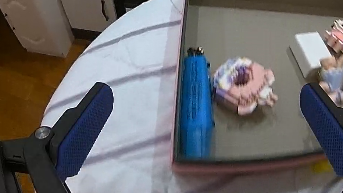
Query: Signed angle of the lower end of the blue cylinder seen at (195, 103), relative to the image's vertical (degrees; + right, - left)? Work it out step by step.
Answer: Ends: lower (195, 159); upper (195, 47)
Result: 0
